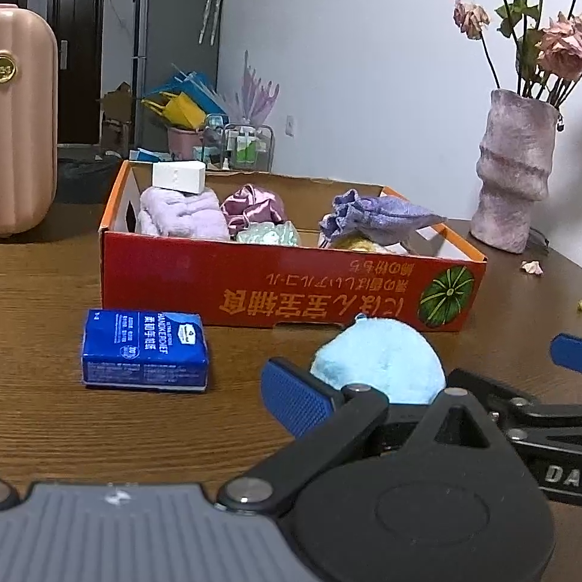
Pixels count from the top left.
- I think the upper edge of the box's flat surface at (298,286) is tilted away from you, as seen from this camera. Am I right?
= No
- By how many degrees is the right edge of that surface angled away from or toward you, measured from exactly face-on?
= 17 deg away from me
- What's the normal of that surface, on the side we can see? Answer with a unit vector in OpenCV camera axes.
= (0.24, 0.52, -0.82)
